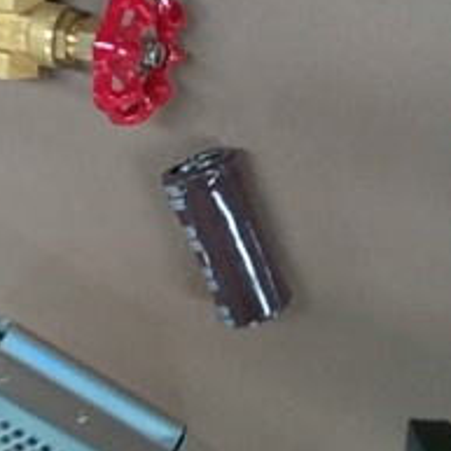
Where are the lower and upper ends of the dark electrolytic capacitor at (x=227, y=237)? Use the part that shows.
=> (x=259, y=322) and (x=196, y=154)
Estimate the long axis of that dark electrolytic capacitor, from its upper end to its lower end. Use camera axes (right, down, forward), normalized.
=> (0.34, 0.92, 0.21)
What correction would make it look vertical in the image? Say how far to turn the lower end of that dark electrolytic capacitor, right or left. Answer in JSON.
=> {"turn": "left", "degrees": 21}
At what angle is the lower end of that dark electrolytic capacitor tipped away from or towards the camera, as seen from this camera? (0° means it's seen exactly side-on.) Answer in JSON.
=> {"direction": "away", "degrees": 13}
